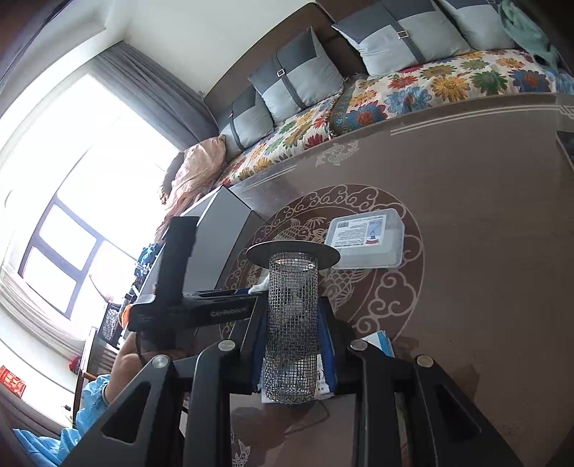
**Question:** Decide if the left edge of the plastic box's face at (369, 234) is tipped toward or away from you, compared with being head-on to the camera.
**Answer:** away

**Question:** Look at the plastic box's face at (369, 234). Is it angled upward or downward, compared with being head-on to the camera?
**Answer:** up

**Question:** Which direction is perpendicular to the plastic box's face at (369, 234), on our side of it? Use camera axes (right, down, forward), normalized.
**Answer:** [-0.64, -0.56, -0.53]

